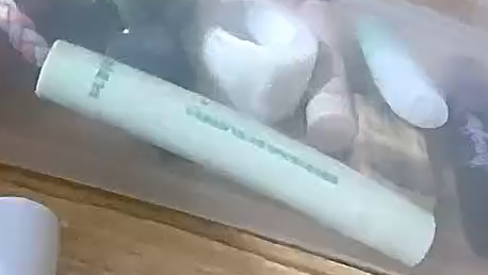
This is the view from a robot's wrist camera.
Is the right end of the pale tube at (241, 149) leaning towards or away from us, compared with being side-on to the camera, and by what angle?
Away from us by 13°.

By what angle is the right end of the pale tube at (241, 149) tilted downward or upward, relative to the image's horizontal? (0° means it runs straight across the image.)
Downward by 25°.

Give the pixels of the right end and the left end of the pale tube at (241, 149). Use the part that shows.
(430, 247) and (43, 64)

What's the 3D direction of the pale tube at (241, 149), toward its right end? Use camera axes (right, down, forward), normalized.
(0.90, 0.40, 0.19)

